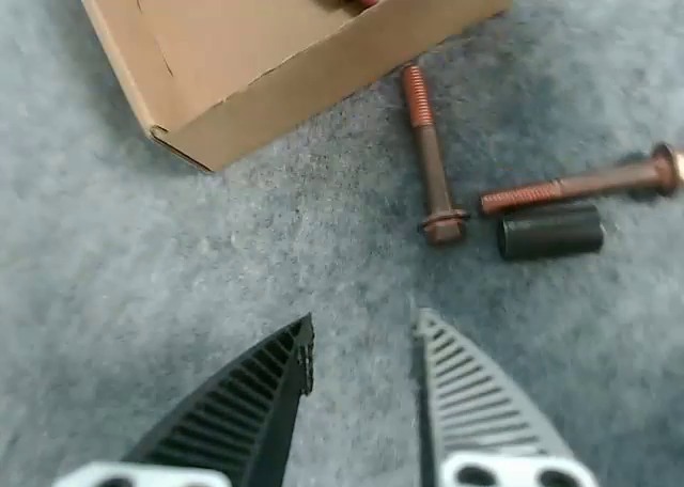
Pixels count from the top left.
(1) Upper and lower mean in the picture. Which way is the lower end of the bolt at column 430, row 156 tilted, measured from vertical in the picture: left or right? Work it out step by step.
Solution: Ends: lower column 450, row 241; upper column 410, row 65
Result: right
